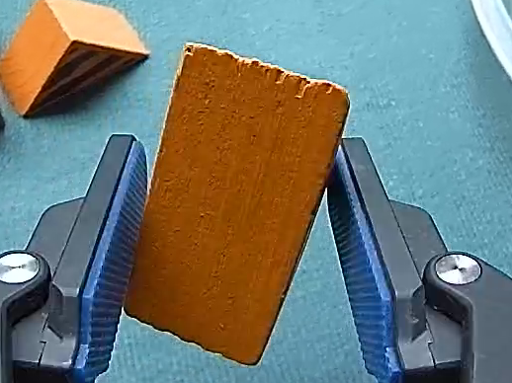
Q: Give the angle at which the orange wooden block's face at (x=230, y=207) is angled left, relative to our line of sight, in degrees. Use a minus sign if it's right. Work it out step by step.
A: Normal (right, down, forward): [-0.17, 0.27, -0.95]
Result: 13
